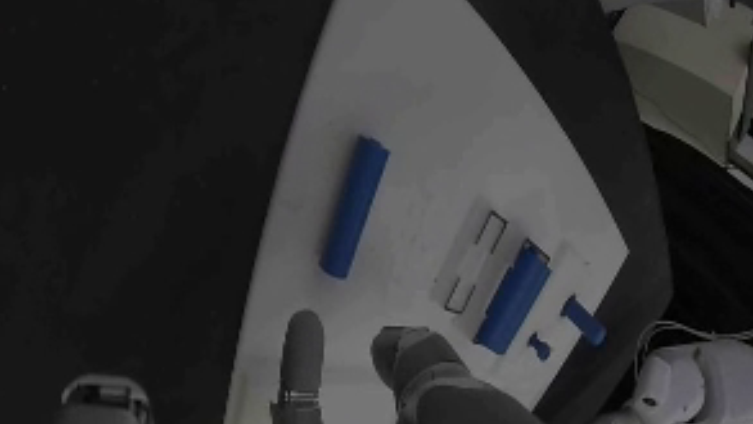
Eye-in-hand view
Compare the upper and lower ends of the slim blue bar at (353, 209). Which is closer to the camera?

the upper end

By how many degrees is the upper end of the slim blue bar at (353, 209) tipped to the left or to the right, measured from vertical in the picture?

18° to the right

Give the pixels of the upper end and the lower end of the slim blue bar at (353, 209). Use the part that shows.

(375, 141) and (332, 276)

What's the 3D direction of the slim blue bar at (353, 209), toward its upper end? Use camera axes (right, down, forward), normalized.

x=0.38, y=-0.91, z=-0.13

